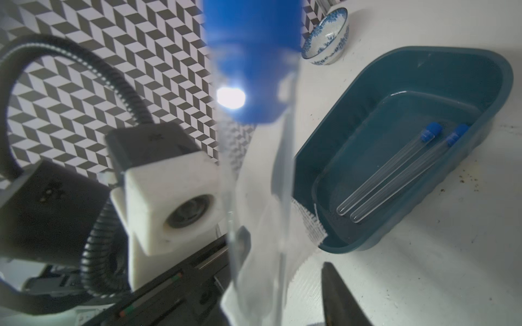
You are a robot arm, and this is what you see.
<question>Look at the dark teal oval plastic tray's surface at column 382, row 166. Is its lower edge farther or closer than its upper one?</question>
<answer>Closer</answer>
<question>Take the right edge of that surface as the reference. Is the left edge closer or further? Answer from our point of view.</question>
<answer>Further</answer>
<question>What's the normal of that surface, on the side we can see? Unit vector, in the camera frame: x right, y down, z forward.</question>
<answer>[-0.71, -0.42, -0.56]</answer>
